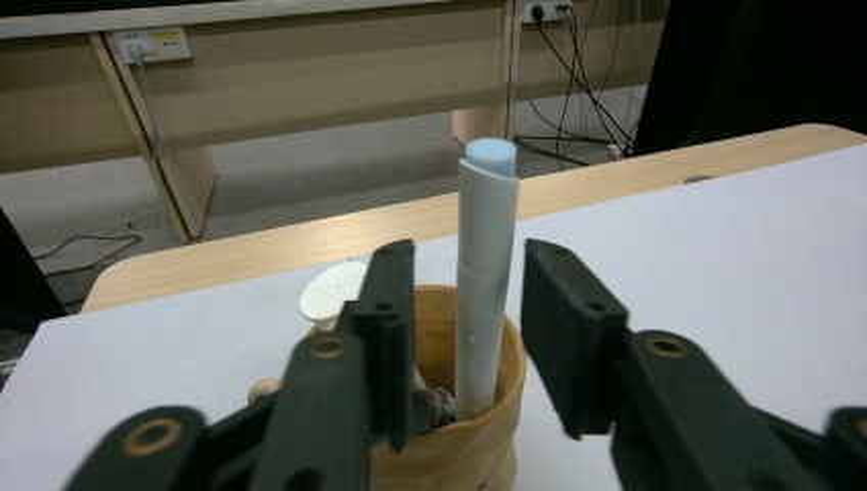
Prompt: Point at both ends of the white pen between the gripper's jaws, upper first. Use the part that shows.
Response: [493, 139] and [472, 420]

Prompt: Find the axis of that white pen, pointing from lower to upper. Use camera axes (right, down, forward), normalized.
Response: [0.01, -0.89, -0.45]

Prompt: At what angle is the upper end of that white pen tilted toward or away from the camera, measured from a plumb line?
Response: 9° away

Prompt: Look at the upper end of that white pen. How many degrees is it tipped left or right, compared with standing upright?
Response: 2° right

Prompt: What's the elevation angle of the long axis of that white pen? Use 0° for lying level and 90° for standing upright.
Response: 80°

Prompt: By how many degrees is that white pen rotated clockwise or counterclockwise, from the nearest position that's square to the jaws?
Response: 1° clockwise

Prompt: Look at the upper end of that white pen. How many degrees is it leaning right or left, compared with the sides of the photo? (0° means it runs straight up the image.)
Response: 4° right

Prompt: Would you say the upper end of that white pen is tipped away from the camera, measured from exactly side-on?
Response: no

